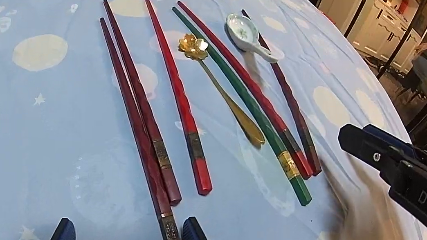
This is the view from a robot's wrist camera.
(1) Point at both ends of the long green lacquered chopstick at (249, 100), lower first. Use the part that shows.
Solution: (307, 204) and (173, 7)
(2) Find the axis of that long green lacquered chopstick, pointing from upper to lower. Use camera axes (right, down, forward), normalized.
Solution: [0.44, 0.76, -0.47]
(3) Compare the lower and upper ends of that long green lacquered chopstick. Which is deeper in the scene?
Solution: Upper.
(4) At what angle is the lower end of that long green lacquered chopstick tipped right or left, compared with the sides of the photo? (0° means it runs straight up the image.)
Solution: Right by 34 degrees.
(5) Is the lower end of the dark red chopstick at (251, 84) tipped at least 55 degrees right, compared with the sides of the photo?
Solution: No.
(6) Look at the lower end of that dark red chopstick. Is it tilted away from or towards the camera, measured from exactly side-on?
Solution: Towards.
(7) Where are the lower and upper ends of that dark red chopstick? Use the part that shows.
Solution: (309, 177) and (178, 1)
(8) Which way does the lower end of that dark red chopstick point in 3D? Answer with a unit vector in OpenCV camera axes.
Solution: [0.44, 0.77, -0.47]
